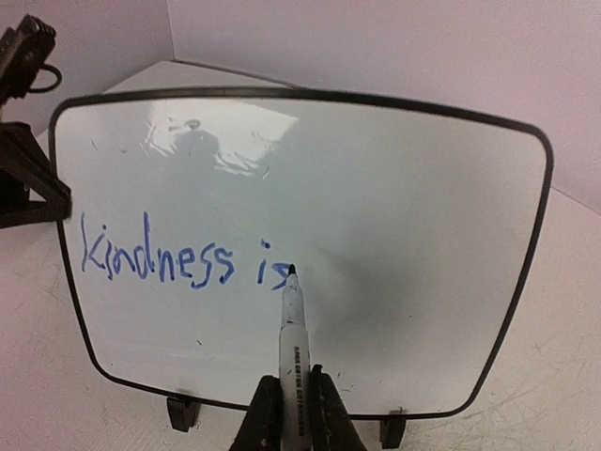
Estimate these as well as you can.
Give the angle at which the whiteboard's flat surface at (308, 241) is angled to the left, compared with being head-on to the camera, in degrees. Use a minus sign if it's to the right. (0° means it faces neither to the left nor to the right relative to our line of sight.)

2

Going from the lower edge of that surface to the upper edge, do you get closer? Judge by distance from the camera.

Yes.

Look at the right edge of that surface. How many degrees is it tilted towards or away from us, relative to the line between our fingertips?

Towards us by 4 degrees.

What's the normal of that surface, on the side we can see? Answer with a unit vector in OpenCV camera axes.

(-0.05, 0.32, -0.94)

